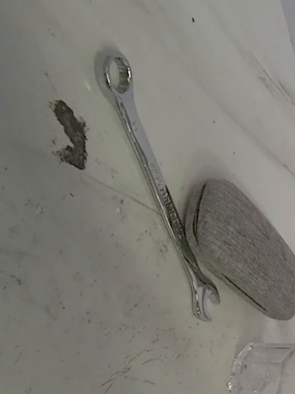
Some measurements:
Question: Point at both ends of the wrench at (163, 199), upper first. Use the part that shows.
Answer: (102, 54) and (214, 318)

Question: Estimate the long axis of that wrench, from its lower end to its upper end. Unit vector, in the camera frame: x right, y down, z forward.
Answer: x=-0.37, y=-0.86, z=-0.35

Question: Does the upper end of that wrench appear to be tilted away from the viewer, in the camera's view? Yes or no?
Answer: No

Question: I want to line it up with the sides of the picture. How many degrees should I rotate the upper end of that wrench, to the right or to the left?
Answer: Turn it right by 23°

